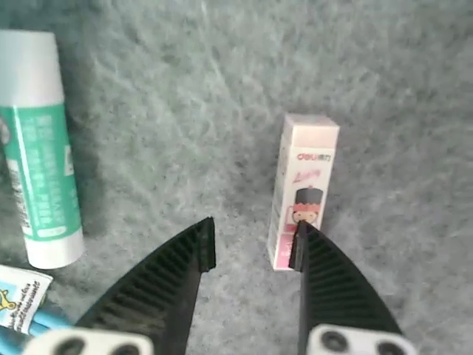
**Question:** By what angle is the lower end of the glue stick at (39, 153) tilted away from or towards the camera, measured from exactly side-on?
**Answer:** 21 degrees away from the camera

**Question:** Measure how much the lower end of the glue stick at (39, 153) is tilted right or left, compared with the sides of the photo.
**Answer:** 8 degrees right

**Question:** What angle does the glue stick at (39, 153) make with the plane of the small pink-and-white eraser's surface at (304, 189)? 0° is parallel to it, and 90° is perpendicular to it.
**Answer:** 0 degrees

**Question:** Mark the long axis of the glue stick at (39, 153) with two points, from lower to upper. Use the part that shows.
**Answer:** (56, 268) and (23, 30)

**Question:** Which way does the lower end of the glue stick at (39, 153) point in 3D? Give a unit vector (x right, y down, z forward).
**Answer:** (-0.09, 0.92, 0.39)

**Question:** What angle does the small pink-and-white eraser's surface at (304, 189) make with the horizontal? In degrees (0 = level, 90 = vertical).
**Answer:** 3 degrees

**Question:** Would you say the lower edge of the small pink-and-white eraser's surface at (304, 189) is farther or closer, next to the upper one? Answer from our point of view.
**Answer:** Farther

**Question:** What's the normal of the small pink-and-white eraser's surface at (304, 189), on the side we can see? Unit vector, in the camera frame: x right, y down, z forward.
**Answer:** (0.01, 0.40, -0.92)

